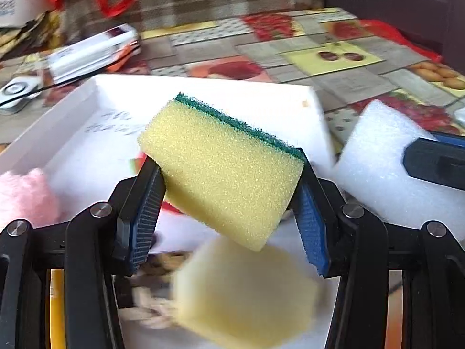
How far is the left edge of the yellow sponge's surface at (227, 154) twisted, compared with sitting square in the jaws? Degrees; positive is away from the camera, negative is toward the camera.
-1
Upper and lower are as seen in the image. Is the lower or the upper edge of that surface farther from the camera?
Upper
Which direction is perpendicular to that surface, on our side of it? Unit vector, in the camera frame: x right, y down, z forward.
(0.06, -0.43, -0.90)
